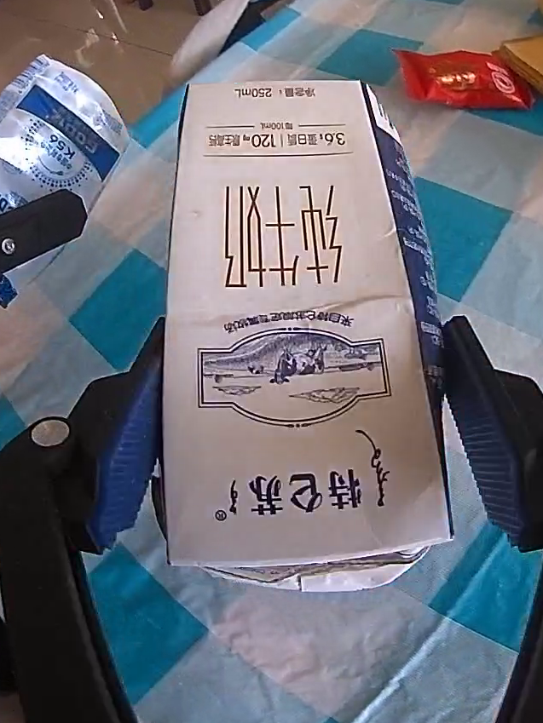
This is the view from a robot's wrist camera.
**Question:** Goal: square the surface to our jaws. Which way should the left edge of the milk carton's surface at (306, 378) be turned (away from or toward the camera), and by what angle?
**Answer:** turn it 1 degree away from the camera

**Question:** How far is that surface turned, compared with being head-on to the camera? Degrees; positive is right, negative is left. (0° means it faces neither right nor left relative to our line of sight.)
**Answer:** 0

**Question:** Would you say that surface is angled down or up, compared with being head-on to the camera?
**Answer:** up

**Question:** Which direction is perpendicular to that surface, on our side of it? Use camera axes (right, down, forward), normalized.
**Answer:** [-0.06, -0.30, -0.95]

